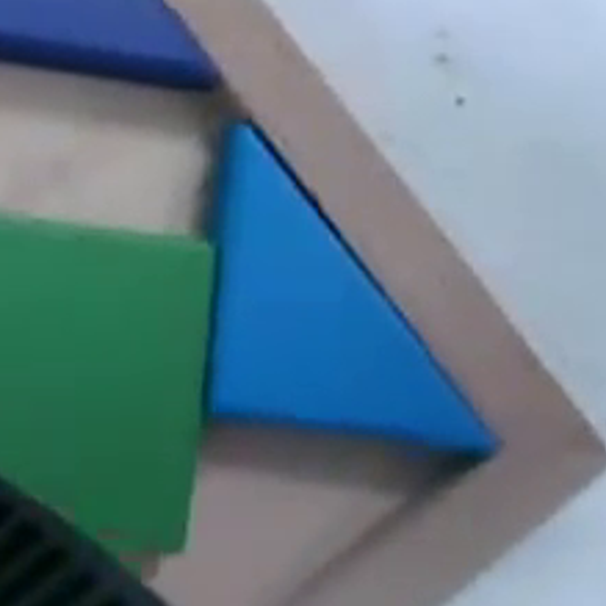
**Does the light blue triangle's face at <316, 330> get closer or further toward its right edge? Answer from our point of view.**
further

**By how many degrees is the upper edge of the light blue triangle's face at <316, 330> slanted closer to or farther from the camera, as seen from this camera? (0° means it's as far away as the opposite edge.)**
farther from the camera by 1°

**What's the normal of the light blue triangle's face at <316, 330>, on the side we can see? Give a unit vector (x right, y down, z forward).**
[0.39, -0.04, -0.92]

